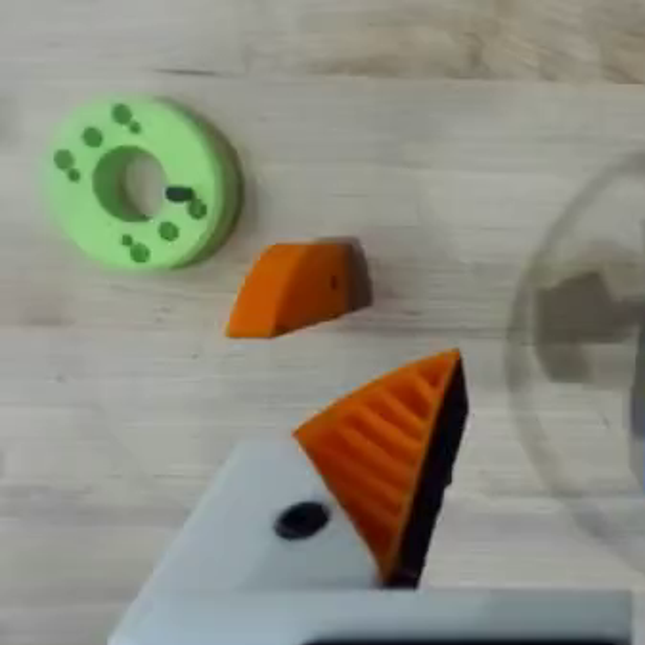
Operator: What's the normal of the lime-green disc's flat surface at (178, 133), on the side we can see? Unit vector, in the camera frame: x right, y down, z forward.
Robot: x=-0.38, y=0.12, z=-0.92
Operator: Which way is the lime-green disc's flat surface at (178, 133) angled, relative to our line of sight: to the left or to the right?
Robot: Left
